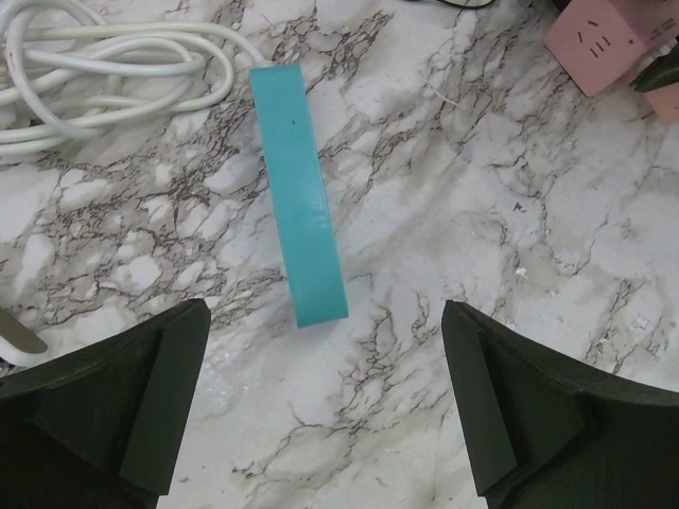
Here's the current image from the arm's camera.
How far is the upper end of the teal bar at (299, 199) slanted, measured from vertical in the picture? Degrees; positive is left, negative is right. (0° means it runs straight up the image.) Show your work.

Ends: upper (275, 65); lower (321, 322)
Result: 10

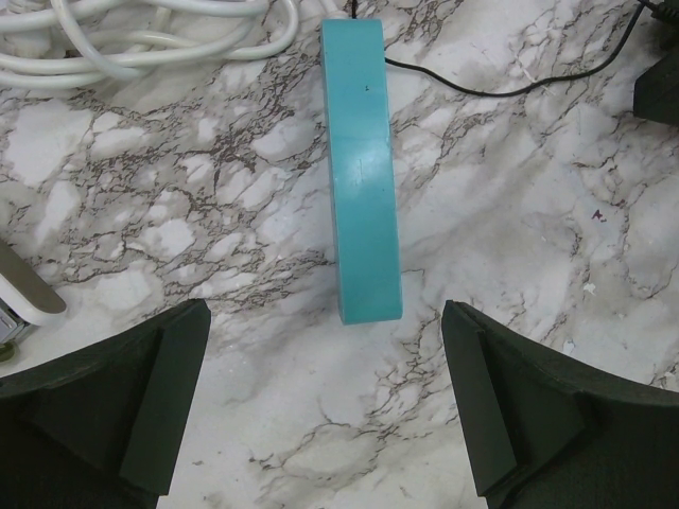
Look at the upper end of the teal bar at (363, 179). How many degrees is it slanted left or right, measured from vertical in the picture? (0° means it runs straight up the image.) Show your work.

Ends: upper (351, 17); lower (373, 323)
Result: left by 4 deg

